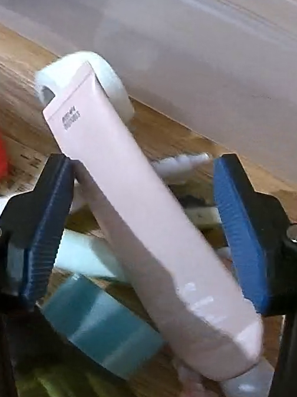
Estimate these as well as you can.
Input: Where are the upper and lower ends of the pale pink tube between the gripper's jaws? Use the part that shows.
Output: 58,77 and 244,373
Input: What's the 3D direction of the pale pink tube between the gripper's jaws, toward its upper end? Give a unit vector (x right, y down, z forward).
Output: (-0.51, -0.83, 0.24)
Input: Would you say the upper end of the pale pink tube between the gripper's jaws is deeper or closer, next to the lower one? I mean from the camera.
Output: deeper
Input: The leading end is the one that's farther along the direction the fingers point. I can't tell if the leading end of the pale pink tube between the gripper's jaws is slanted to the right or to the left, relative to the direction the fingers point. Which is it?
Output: left
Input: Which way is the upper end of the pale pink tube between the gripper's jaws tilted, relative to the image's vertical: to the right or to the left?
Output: left
